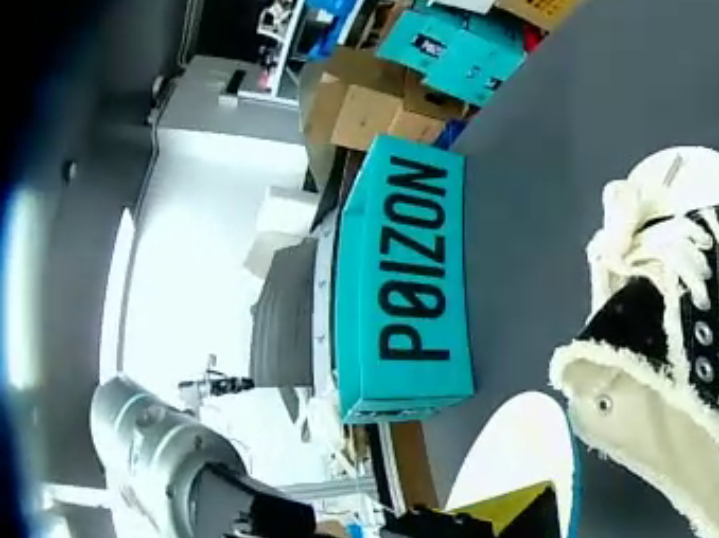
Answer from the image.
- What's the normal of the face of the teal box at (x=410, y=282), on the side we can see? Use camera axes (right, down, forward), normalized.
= (0.20, -0.38, -0.90)
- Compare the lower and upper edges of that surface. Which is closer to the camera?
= lower
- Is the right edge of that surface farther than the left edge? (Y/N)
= Y
